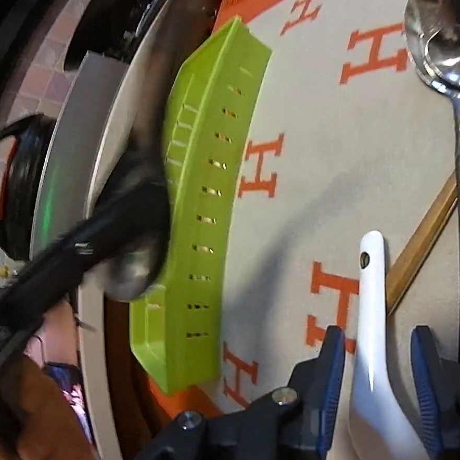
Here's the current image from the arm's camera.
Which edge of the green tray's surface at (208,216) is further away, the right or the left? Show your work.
Normal (right, down, forward): (0.58, 0.03, -0.81)
Result: Right
